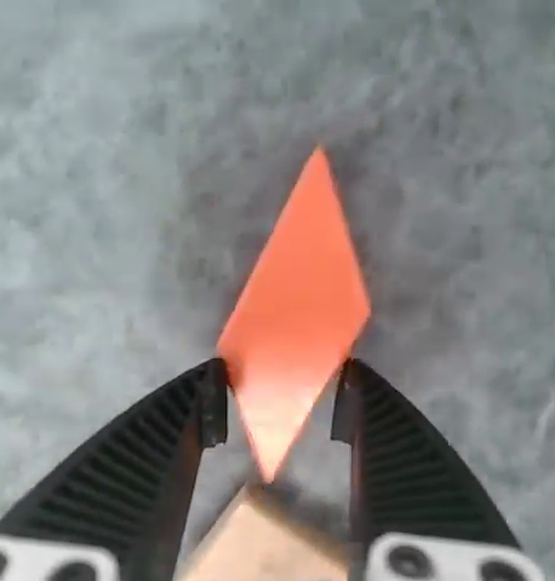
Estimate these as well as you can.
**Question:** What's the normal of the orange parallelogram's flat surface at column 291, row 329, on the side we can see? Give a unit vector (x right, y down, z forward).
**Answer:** (-0.20, 0.18, -0.96)

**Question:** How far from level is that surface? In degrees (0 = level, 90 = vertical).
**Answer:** 9 degrees

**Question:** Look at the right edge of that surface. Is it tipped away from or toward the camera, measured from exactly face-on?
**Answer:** Toward the camera

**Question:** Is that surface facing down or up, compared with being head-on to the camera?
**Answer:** Down

